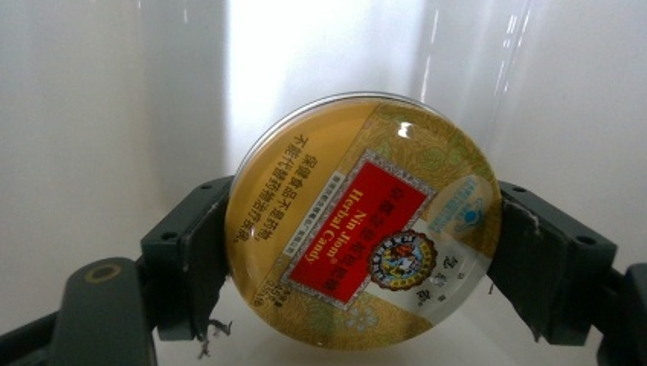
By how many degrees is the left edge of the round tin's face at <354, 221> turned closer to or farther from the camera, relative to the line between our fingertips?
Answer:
closer by 2 degrees
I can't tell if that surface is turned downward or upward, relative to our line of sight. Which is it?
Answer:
down
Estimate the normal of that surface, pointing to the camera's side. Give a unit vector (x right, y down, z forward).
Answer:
x=0.04, y=0.30, z=-0.95
